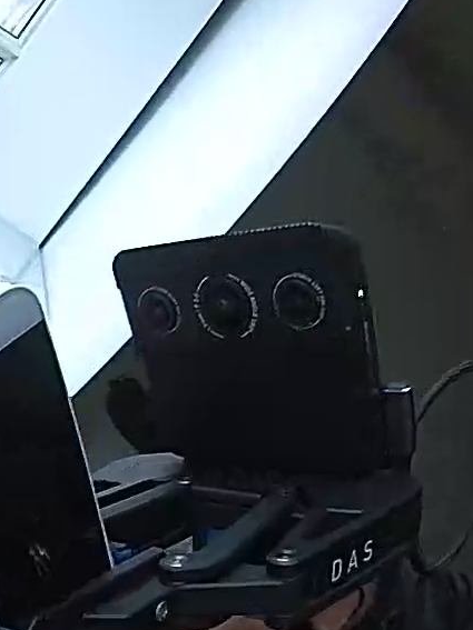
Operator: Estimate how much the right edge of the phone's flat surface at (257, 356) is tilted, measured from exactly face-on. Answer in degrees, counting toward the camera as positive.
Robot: 21
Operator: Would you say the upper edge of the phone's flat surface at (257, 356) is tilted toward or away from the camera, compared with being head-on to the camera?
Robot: Toward the camera.
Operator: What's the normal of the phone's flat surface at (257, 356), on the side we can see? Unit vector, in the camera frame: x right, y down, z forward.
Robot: (-0.36, 0.30, -0.88)
